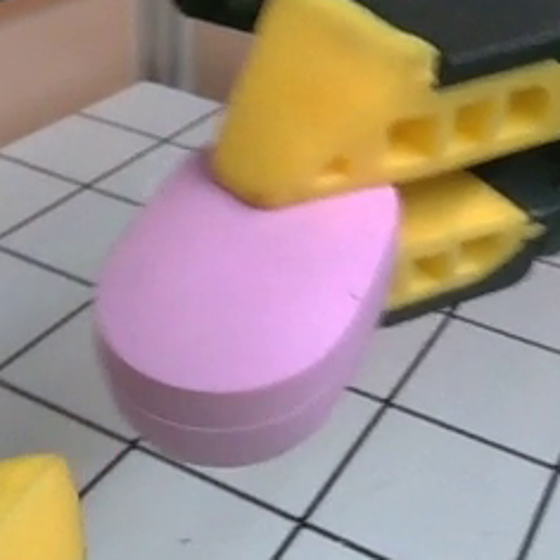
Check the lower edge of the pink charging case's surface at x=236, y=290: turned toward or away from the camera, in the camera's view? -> toward
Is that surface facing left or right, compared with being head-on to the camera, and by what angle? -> 5° left
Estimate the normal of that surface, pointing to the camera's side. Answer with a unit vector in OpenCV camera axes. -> [-0.04, -0.62, -0.79]
